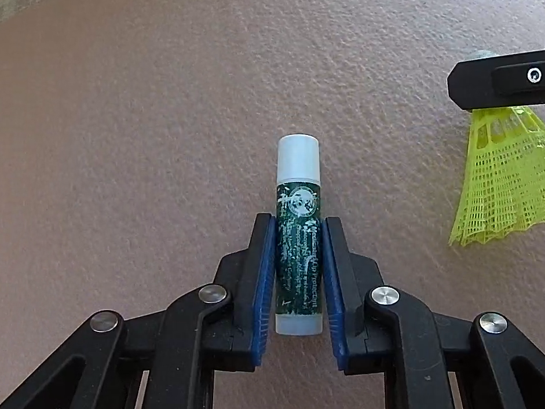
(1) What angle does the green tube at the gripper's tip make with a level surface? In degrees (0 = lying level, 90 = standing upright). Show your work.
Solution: Ends: lower (x=298, y=335); upper (x=298, y=134)
Axis, upper to lower (right, down, forward): x=-0.03, y=0.95, z=-0.30
Up: x=0.00, y=-0.24, z=-0.97
Result: 3 deg
